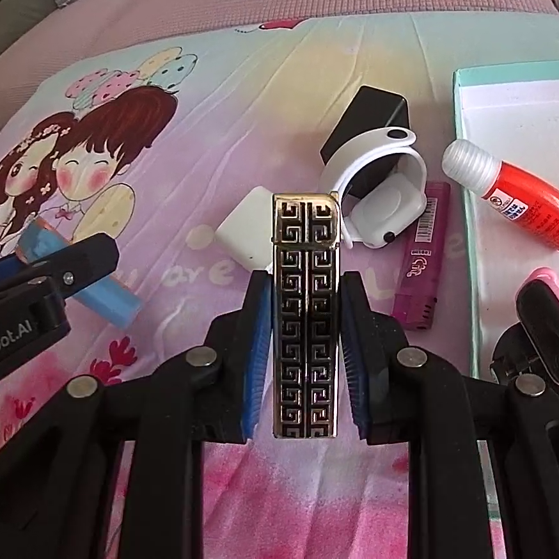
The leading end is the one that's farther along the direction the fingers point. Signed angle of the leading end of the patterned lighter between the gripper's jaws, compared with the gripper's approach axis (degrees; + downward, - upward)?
-57

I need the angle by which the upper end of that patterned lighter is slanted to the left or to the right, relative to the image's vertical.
1° right

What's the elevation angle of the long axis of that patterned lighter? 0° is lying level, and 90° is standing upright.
22°

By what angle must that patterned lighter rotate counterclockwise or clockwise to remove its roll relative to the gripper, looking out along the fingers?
turn it 1° CCW

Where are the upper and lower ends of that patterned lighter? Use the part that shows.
(306, 194) and (304, 438)

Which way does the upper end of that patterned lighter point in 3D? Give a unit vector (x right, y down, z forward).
x=0.02, y=-1.00, z=0.06

